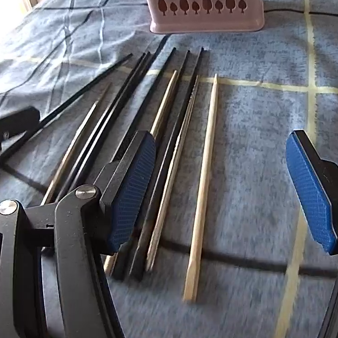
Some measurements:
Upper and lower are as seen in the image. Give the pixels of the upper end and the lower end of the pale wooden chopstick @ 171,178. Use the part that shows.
196,84 and 147,271

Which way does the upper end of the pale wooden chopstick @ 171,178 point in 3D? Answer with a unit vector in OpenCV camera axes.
(0.24, -0.84, 0.49)

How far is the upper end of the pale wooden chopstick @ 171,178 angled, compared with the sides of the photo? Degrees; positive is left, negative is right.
-15

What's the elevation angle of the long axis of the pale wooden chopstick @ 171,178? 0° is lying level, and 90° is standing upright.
1 degree

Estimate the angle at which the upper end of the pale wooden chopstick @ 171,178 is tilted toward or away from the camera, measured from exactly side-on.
32 degrees away from the camera

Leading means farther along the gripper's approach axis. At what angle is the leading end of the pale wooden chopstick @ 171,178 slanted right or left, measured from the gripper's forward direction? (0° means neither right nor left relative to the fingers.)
8 degrees right

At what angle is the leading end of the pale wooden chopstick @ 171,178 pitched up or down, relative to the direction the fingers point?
22 degrees up

